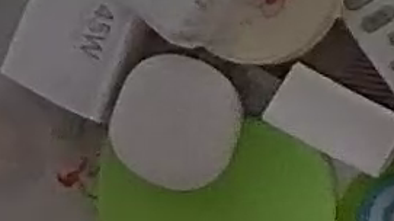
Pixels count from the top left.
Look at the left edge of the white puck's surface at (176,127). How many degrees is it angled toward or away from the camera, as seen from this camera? 18 degrees away
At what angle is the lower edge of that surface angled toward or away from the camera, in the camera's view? 2 degrees toward
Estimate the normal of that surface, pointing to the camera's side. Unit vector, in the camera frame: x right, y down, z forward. x=-0.30, y=-0.05, z=-0.95
